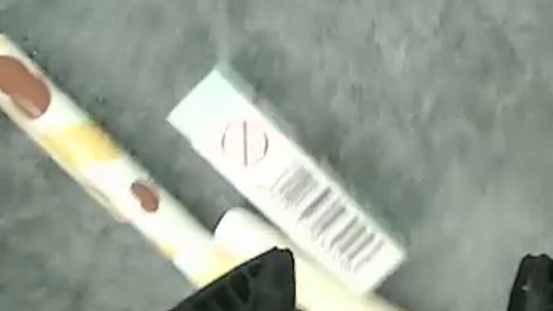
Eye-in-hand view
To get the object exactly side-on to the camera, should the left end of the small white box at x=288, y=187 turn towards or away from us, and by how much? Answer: turn it away from us by 3 degrees
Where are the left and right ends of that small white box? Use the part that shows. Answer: x=188, y=93 and x=387, y=279
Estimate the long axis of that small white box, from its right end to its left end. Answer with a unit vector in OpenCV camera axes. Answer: [-0.73, -0.69, -0.02]
